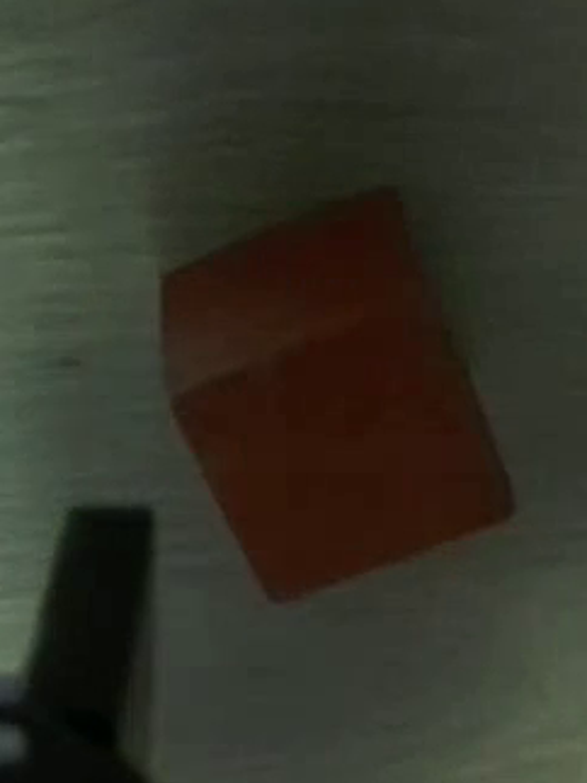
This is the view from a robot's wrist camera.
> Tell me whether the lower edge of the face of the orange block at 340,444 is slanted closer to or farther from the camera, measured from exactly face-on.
farther from the camera
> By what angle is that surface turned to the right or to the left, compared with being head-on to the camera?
to the right by 5°
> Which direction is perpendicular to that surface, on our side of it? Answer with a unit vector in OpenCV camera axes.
[0.06, 0.38, -0.92]
